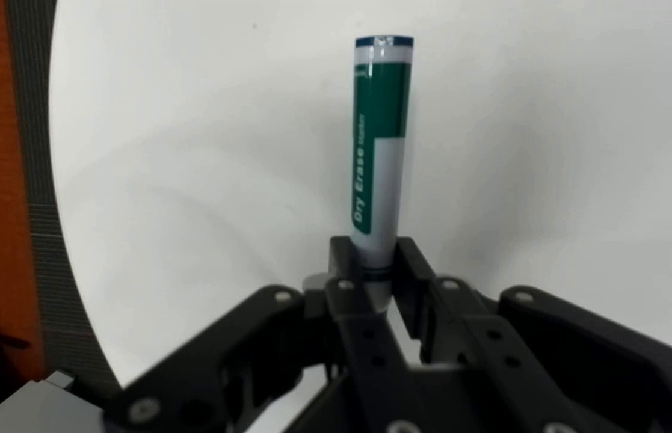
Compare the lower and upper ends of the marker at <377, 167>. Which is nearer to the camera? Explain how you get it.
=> Ends: upper <384, 36>; lower <370, 289>
Axis, lower to upper (right, down, forward): x=0.02, y=-0.93, z=-0.36
Result: Upper.
